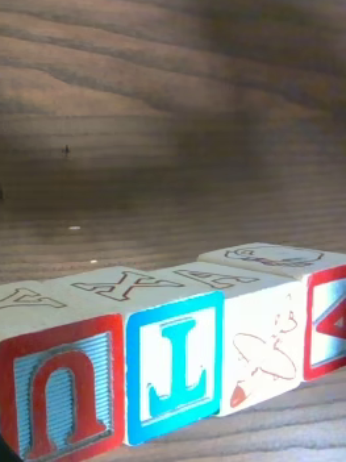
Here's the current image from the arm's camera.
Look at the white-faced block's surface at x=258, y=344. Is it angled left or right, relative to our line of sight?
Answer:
Right.
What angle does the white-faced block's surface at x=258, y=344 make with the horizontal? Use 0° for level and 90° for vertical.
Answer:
12 degrees.
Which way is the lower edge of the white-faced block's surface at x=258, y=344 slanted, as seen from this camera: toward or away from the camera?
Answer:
Away.
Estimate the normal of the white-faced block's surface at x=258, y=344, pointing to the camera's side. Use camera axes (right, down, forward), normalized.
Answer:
[0.78, 0.10, -0.62]
